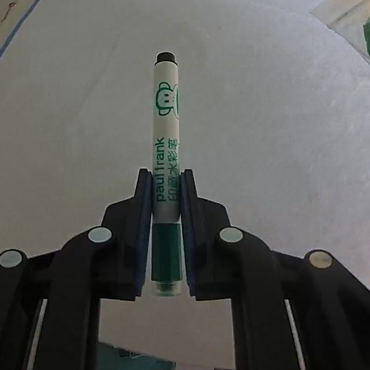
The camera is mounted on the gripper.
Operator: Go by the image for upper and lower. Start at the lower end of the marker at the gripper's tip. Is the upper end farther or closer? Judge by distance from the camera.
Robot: farther
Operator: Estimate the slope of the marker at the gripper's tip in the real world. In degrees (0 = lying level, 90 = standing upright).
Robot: 2 degrees
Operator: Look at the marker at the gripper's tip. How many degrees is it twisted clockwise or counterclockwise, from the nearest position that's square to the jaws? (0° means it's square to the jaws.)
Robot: 0 degrees
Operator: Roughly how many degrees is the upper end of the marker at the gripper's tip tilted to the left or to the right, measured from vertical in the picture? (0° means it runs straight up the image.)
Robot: 0 degrees
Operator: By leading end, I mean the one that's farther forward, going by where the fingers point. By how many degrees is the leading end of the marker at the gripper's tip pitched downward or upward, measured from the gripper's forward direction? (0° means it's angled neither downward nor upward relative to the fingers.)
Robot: upward by 49 degrees
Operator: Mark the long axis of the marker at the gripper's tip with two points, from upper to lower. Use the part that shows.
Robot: (166,52) and (167,295)
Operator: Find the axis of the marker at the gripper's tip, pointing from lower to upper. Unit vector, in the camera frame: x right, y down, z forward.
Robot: x=-0.02, y=-0.98, z=0.21
